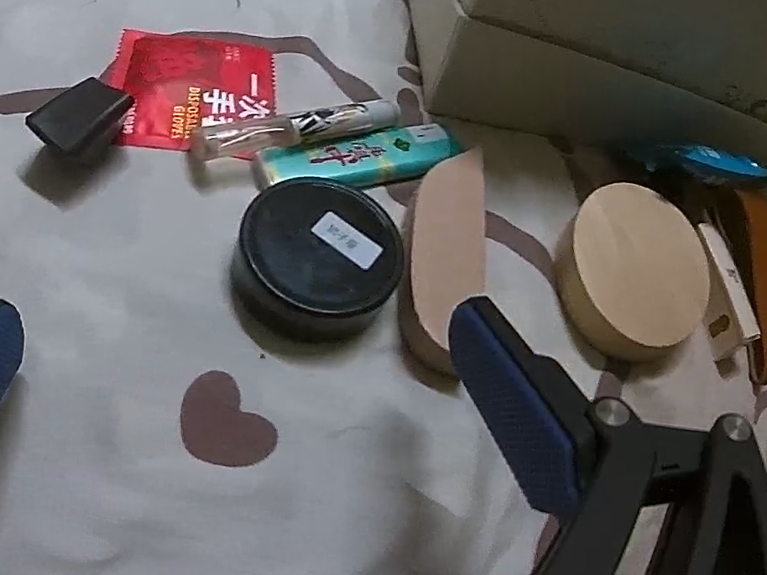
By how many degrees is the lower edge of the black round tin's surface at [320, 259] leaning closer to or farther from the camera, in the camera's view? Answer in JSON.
{"direction": "closer", "degrees": 31}

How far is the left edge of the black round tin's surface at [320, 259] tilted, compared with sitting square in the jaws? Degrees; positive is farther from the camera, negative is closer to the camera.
-6

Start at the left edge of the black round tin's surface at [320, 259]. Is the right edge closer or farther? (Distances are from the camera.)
Farther.

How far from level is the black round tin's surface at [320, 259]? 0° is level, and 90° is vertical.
1°.

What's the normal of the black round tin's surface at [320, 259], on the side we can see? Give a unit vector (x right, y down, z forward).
(0.34, -0.46, -0.82)

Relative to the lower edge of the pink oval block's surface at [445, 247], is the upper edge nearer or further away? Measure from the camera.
Further away.

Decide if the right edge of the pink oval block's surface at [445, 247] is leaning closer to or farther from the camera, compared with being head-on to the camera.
Farther.

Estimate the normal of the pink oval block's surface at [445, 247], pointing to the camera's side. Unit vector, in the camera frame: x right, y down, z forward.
(0.26, -0.47, -0.85)

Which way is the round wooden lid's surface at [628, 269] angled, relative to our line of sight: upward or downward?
Up.

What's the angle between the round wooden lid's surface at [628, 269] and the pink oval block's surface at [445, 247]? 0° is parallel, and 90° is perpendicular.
9°.

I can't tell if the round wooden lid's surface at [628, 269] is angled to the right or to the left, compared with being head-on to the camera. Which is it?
Right.

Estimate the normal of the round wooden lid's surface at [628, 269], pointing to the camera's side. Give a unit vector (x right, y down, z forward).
(0.14, -0.40, -0.90)

